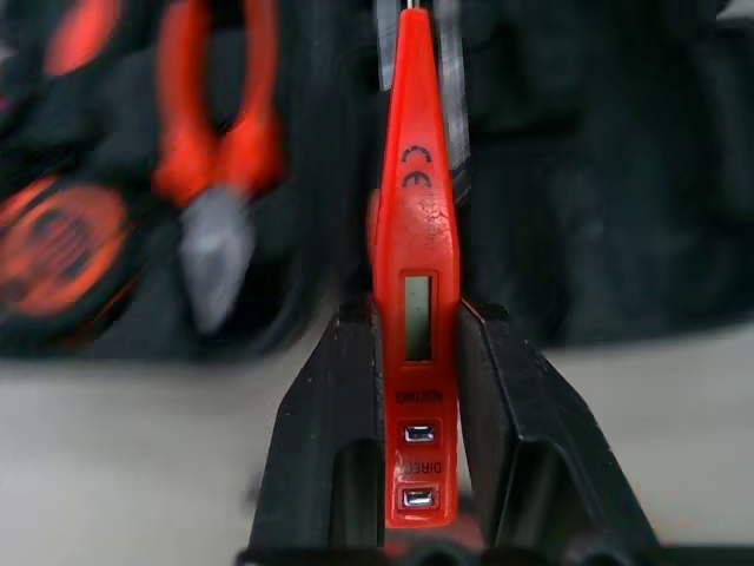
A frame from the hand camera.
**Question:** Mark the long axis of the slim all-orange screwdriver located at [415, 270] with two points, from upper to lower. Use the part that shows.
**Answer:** [410, 4] and [420, 528]

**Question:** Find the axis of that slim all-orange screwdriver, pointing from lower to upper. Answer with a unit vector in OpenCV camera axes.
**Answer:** (-0.02, -1.00, -0.05)

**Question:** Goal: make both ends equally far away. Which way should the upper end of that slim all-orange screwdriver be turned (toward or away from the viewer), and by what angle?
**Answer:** turn it 2° away from the viewer

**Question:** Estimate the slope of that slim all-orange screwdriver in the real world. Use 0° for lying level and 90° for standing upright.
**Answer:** 16°

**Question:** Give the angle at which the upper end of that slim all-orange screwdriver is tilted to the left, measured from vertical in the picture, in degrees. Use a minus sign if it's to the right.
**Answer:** 1

